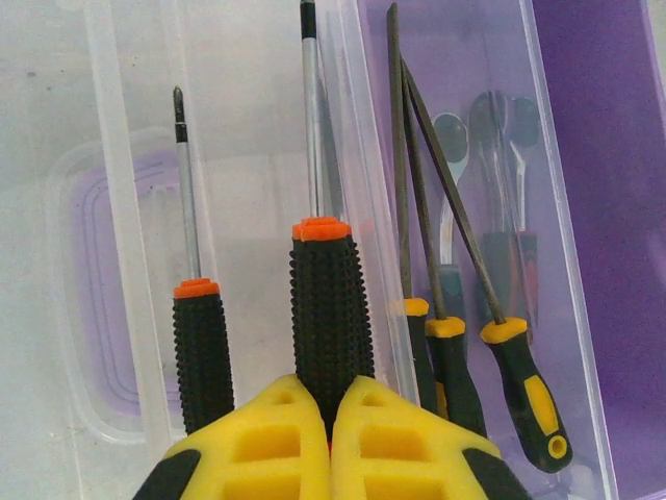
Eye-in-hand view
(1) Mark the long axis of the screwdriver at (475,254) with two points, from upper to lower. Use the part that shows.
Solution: (401,61) and (556,471)
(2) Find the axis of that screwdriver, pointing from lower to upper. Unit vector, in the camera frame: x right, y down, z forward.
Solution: [-0.34, -0.94, 0.06]
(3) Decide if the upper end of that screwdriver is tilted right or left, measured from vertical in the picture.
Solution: Left
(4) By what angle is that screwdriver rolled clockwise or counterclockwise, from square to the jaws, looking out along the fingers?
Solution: 22° counterclockwise
